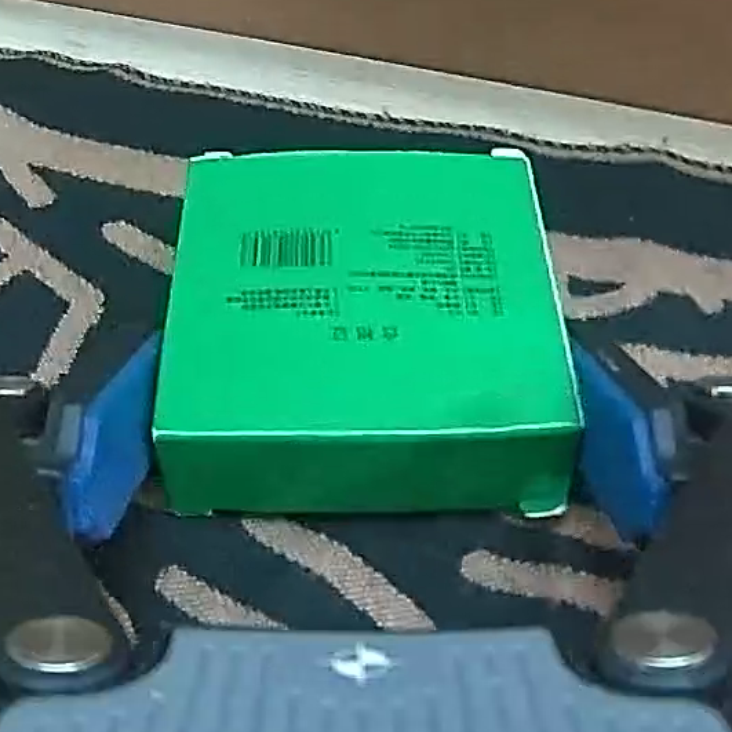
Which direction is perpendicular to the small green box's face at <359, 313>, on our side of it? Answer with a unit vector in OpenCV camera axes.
(-0.01, -0.59, -0.81)
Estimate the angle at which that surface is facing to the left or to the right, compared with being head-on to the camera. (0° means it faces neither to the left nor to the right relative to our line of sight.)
1 degree to the left
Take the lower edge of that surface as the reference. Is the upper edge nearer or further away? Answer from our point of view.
further away
